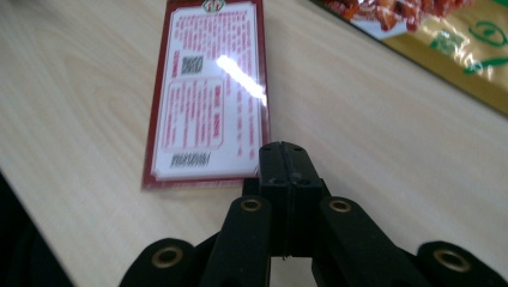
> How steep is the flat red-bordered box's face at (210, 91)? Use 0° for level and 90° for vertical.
2°
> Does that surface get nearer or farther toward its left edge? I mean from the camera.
farther
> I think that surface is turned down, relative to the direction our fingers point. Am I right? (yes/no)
no
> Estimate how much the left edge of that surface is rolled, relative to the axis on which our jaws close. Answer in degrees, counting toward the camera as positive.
-6
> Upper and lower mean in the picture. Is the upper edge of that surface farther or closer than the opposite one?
farther
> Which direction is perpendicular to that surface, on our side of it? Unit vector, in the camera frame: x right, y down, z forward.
[-0.09, -0.35, -0.93]
